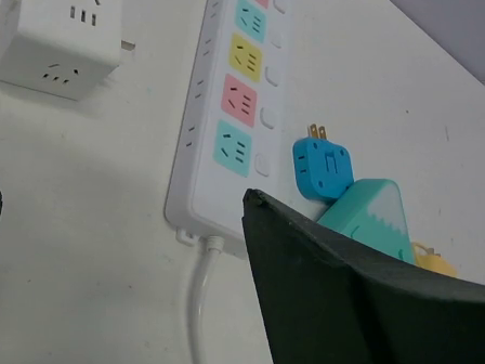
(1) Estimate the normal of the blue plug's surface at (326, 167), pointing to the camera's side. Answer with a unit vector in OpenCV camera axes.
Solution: [0.68, -0.23, -0.70]
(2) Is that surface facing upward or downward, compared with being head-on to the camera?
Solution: upward
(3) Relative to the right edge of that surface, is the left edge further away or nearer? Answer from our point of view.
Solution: nearer
